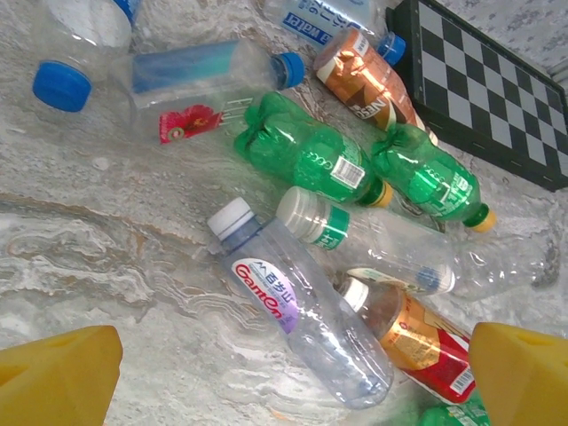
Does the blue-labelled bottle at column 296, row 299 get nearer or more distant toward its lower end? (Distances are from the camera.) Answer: More distant
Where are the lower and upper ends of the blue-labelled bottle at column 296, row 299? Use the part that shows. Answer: column 382, row 400 and column 221, row 210
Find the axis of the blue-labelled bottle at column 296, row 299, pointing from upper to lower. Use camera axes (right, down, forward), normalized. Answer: [0.63, 0.77, 0.11]
